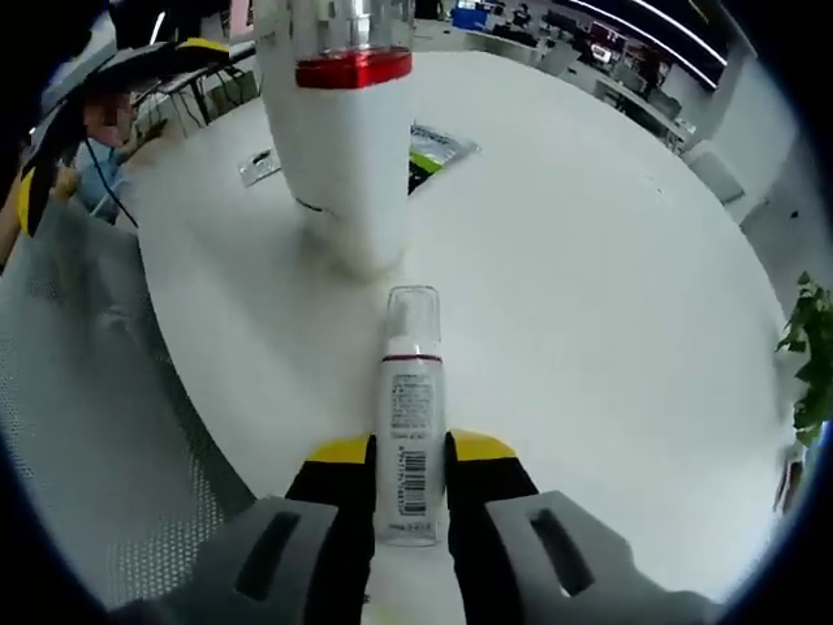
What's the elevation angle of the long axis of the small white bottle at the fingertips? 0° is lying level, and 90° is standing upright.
6°

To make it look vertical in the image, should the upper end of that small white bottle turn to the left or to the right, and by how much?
turn it 1° left

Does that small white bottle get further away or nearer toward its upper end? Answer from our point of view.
further away

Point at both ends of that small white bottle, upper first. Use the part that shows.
413,286 and 409,545

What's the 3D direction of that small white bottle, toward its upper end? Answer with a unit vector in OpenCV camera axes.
(0.01, -0.84, 0.54)

